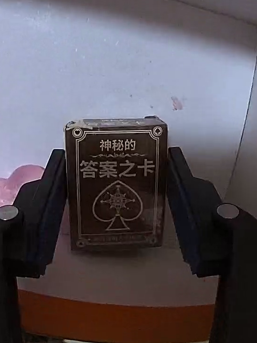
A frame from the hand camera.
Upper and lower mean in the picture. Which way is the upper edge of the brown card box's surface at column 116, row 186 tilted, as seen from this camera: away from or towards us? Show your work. Normal (right, down, forward): (0.15, 0.22, -0.96)
Result: Towards us
